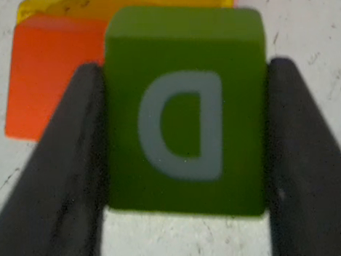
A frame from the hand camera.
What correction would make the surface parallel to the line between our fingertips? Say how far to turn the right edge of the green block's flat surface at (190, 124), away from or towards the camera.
Turn it away from the camera by 7°.
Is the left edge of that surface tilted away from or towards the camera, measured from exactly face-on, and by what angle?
Away by 6°.
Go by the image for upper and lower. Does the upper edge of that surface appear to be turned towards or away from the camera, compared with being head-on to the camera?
Towards.
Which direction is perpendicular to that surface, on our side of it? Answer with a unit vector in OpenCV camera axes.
x=-0.12, y=0.49, z=-0.86
